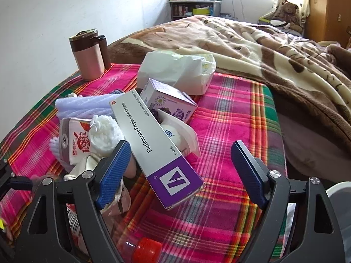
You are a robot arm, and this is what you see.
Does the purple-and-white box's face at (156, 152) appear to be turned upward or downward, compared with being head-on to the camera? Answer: up
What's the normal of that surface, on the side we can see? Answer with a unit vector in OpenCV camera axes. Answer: x=-0.12, y=-0.50, z=-0.86
